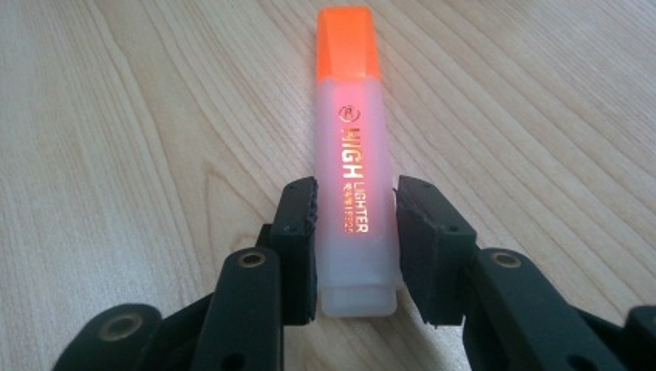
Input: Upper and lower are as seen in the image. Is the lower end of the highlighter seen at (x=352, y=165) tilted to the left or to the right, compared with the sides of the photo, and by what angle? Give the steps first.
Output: Ends: lower (x=359, y=316); upper (x=343, y=6)
Result: Right by 3°
